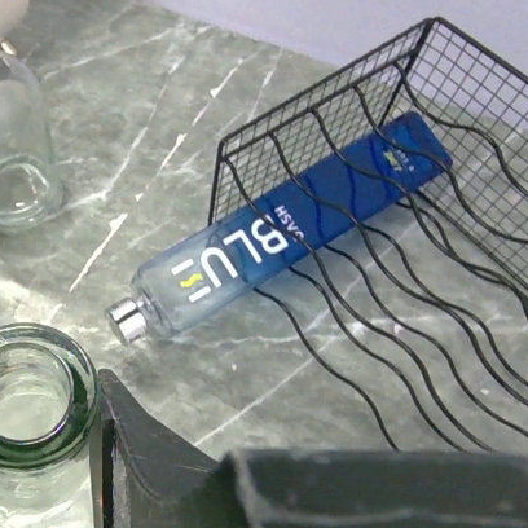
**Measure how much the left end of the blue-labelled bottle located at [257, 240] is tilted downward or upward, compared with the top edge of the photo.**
32 degrees down

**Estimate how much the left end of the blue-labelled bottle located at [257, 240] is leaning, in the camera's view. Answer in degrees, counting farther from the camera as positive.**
-30

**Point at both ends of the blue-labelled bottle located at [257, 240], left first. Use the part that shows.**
[114, 330] and [431, 129]

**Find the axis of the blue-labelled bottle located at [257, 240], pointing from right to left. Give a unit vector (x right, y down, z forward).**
(-0.74, 0.50, -0.44)

